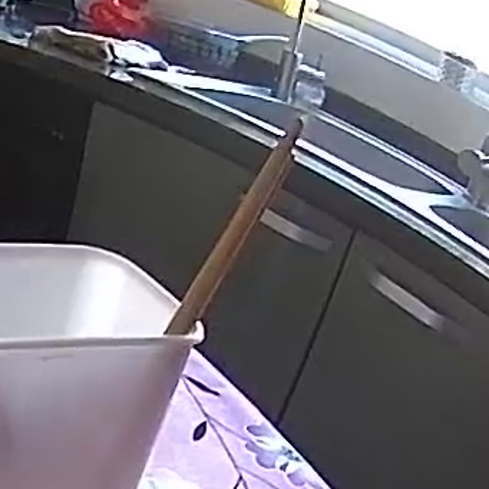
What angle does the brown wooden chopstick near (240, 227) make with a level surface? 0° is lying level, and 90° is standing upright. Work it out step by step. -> Ends: upper (302, 117); lower (175, 338)
Axis, lower to upper (right, down, forward): [0.52, -0.83, -0.21]
Up: [0.33, -0.90, -0.29]
Result: 78 deg
